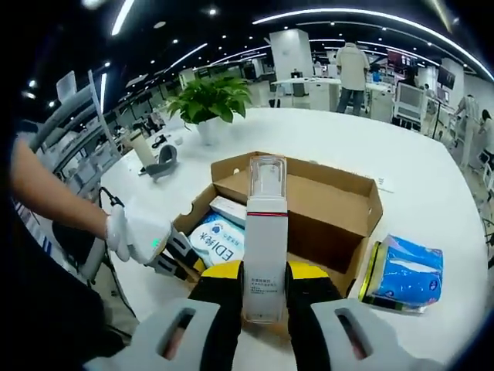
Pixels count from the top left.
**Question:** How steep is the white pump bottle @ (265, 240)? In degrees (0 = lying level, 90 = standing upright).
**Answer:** 33 degrees.

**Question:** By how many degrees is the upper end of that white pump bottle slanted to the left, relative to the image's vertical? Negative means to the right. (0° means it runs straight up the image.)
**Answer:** -3

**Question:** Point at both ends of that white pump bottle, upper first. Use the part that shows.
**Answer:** (268, 154) and (261, 324)

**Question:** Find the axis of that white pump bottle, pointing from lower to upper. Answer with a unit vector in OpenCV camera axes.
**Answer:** [0.06, -0.96, 0.27]

